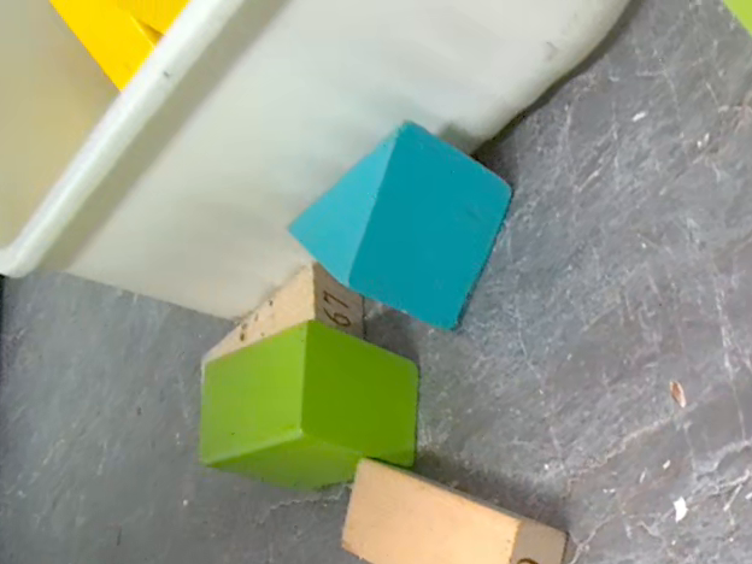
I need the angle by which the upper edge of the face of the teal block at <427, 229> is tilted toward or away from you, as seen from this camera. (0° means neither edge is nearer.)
18 deg toward.
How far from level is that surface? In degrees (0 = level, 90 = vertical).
90 deg.
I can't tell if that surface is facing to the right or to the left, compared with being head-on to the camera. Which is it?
Right.
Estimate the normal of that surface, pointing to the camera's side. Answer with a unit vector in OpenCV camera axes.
x=0.31, y=0.33, z=-0.89
